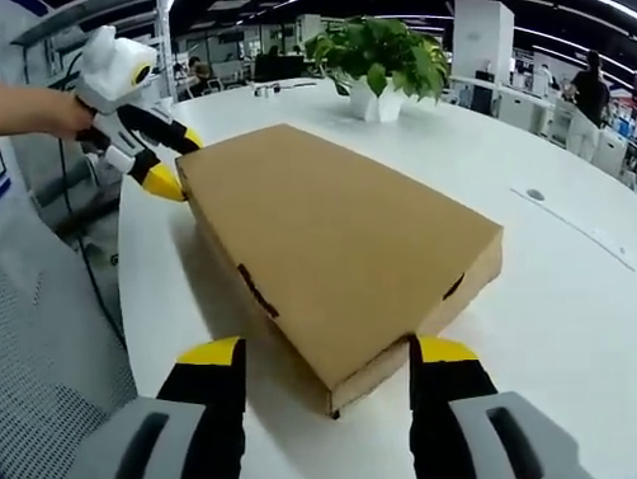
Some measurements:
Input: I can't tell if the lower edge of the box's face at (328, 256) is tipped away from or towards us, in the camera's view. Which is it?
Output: towards
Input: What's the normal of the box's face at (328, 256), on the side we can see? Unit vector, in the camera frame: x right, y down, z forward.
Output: (-0.09, -0.74, -0.66)
